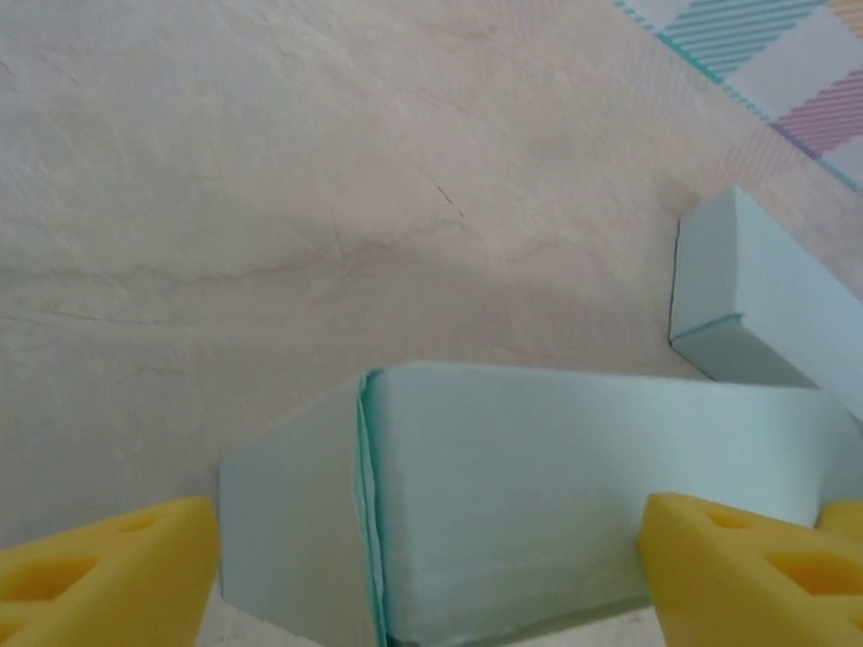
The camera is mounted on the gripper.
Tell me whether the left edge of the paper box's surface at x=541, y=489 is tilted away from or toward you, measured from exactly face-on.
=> toward me
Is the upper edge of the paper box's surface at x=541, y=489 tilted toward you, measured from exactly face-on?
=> no
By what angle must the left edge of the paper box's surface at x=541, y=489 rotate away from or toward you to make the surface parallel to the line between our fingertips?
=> turn it away from me by 31°
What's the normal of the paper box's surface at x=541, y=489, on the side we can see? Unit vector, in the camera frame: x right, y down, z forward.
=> x=0.52, y=-0.37, z=-0.77
